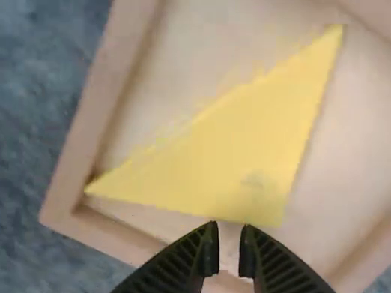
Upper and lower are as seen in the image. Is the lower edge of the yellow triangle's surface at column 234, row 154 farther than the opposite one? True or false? true
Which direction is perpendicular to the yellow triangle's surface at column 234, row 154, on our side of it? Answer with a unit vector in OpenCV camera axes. (-0.12, 0.38, -0.92)
